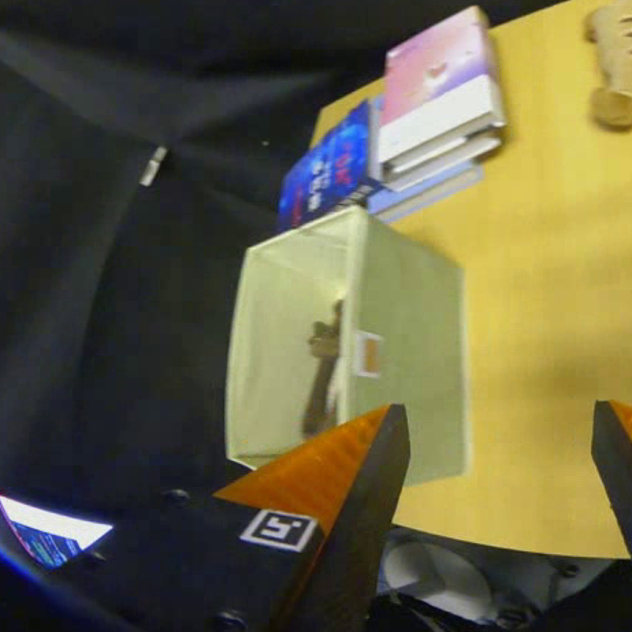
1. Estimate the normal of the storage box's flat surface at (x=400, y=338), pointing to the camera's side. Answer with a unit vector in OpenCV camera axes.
x=0.66, y=-0.10, z=-0.74
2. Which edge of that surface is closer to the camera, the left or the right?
left
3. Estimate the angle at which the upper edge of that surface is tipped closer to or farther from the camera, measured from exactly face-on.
8 deg farther
